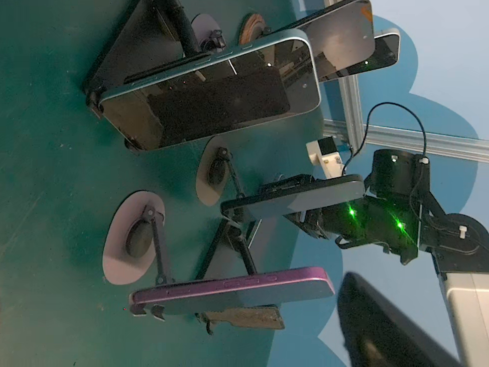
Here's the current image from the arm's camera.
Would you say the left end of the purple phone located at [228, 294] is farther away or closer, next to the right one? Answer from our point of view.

farther away

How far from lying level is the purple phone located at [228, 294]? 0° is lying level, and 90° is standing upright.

61 degrees

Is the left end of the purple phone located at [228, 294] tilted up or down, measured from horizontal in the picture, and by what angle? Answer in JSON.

{"direction": "down", "degrees": 6}

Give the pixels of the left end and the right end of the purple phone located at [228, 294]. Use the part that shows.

[129, 305] and [332, 282]

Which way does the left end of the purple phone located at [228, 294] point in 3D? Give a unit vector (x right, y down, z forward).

x=-0.97, y=0.21, z=0.14

